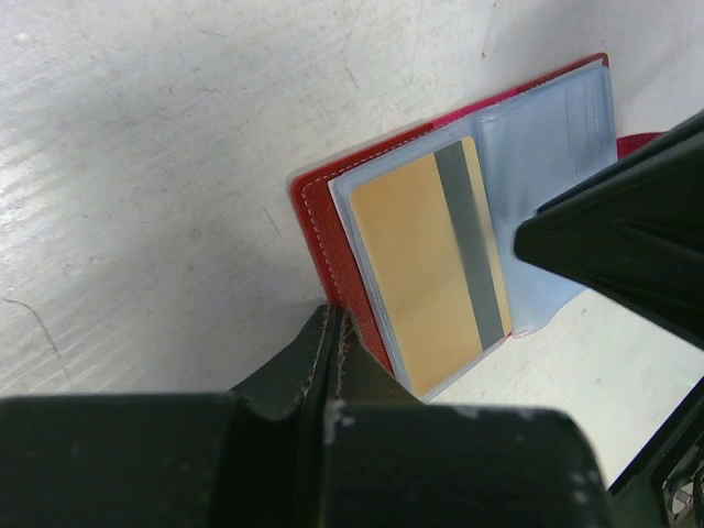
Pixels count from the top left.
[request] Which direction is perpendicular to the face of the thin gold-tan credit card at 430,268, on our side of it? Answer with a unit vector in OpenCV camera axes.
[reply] [0.49, 0.19, -0.85]
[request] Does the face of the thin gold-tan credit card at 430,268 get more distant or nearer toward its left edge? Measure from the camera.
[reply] Nearer
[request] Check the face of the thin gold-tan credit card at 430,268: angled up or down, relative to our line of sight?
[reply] Down
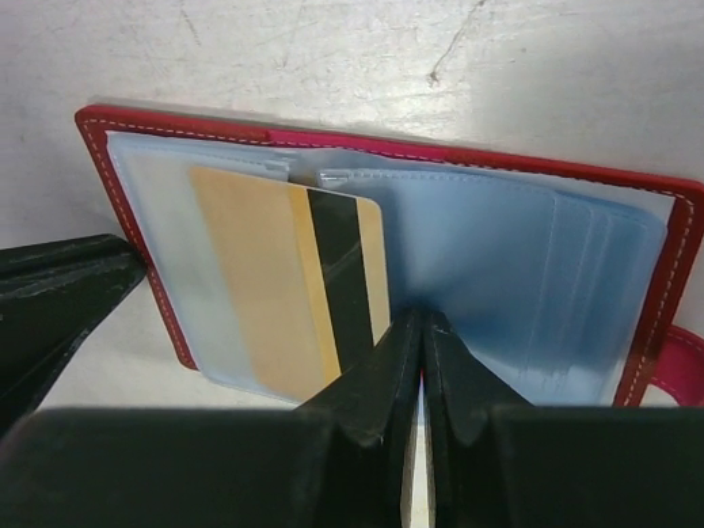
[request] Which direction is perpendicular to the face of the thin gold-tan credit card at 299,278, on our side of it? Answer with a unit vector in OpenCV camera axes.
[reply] [-0.42, 0.56, -0.72]
